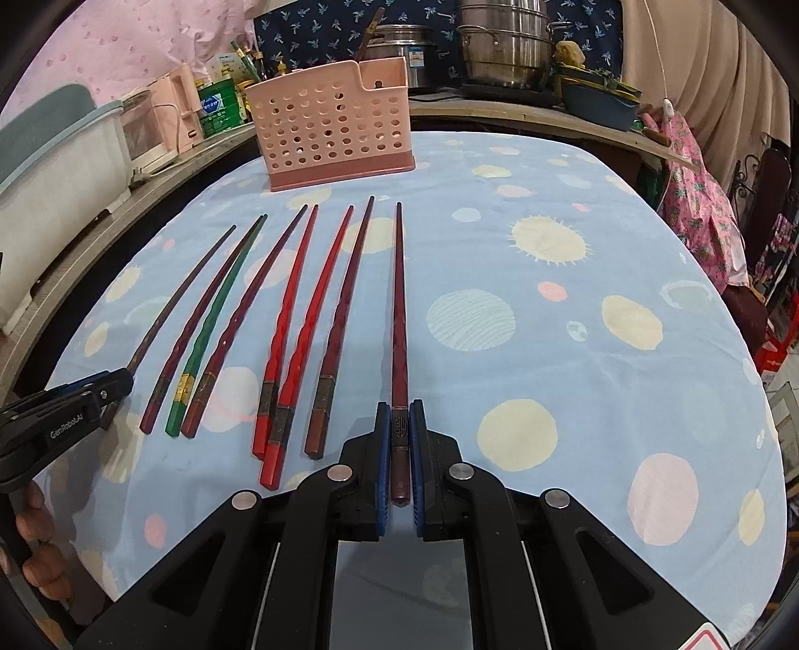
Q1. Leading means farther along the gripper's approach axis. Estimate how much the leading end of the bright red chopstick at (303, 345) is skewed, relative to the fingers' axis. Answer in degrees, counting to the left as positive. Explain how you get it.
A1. Ends: upper (352, 206); lower (268, 489)
Axis, lower to upper (right, down, forward): (0.05, -0.74, 0.68)
Fingers: (0.01, -0.22, 0.98)
Result: -3

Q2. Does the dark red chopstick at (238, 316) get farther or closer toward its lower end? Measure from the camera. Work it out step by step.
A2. Ends: lower (186, 436); upper (307, 204)
Axis, upper to lower (right, down, forward): (-0.08, 0.74, -0.66)
Result: Closer.

